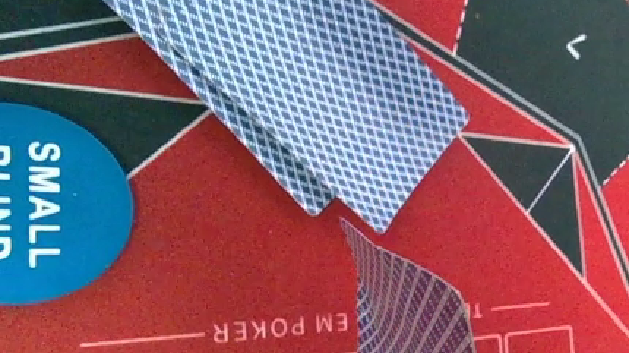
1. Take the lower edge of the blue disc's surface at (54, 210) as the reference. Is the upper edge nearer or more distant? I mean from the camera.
More distant
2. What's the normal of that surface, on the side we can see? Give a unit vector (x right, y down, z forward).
(0.36, -0.22, -0.91)
